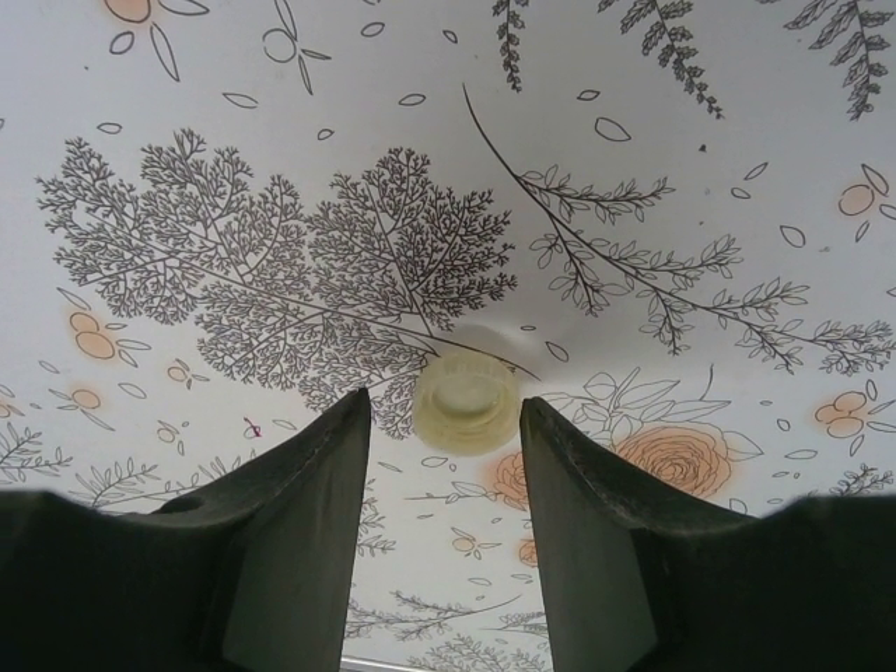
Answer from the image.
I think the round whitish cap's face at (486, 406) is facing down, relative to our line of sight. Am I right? Yes
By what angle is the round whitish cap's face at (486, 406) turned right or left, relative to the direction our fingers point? Right by 5°
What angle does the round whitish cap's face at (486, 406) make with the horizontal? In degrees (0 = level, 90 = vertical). 19°
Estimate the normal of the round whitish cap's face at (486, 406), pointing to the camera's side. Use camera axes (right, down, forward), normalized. [0.06, 0.28, -0.96]
